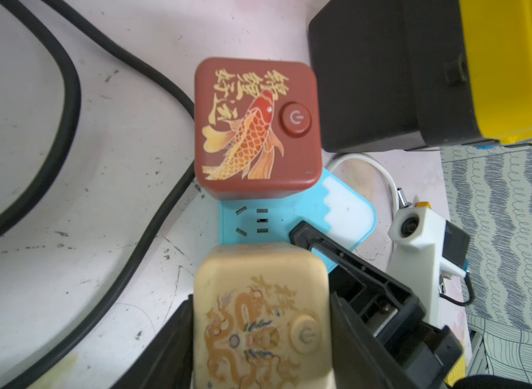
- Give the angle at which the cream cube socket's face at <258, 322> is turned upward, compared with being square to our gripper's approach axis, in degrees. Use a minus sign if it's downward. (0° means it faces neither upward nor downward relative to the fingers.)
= 42
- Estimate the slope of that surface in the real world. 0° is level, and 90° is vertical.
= 29 deg.
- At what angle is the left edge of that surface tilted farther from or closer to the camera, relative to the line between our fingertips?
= 6 deg closer to the camera.
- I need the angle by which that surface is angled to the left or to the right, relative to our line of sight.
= 5 deg to the right.
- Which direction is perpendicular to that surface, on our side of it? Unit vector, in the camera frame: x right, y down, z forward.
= x=0.12, y=-0.23, z=-0.96
